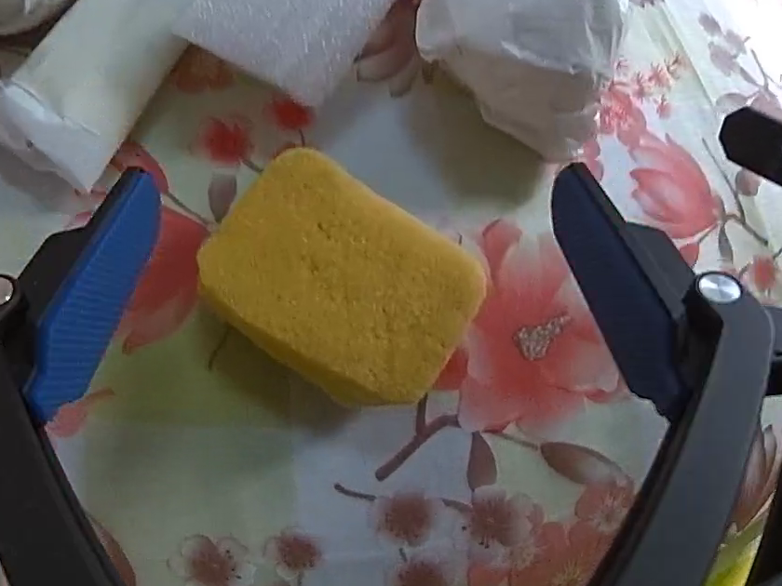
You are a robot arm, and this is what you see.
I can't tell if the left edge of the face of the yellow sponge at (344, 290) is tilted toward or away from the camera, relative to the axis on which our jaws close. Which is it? Toward the camera.
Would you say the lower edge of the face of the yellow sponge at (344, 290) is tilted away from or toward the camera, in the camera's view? Toward the camera.
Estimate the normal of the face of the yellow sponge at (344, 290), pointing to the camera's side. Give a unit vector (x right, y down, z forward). (0.27, -0.20, -0.94)
